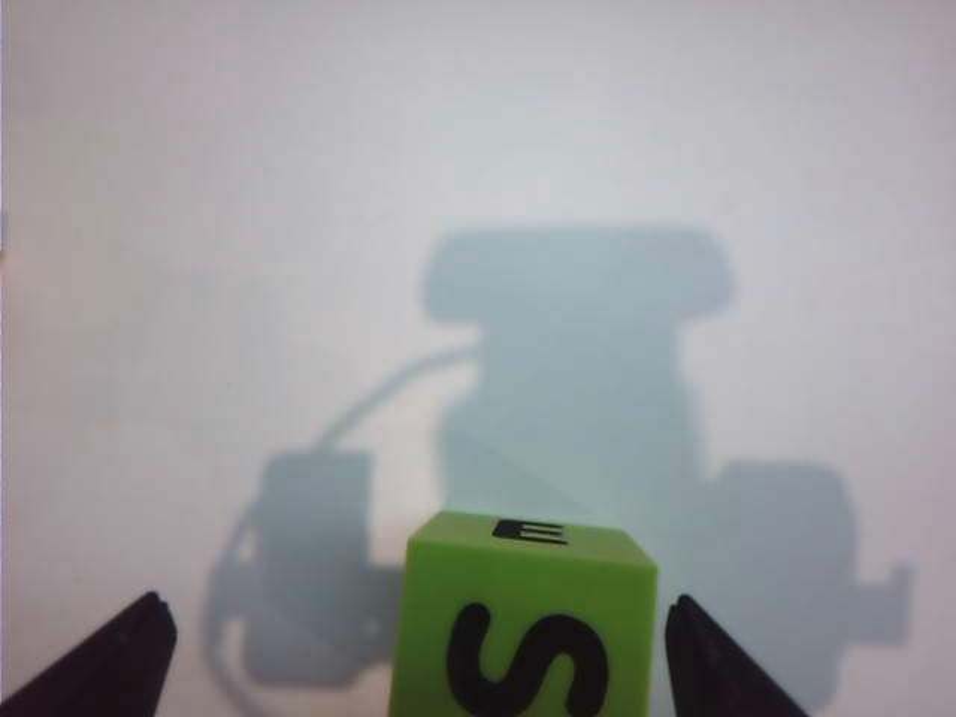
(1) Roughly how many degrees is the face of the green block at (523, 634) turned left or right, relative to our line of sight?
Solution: 1 deg left
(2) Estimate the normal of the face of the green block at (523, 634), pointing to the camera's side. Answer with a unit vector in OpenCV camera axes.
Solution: x=-0.07, y=-0.15, z=-0.99
